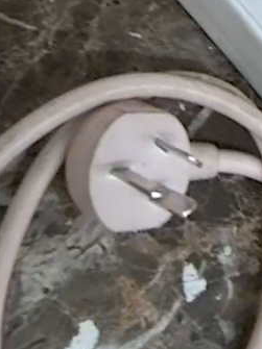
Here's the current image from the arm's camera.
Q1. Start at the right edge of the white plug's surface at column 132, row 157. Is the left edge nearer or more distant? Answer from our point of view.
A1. Nearer.

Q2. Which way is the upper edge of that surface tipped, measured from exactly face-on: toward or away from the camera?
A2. Toward.

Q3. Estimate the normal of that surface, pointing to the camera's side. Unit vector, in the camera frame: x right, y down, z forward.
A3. [0.50, 0.23, -0.83]

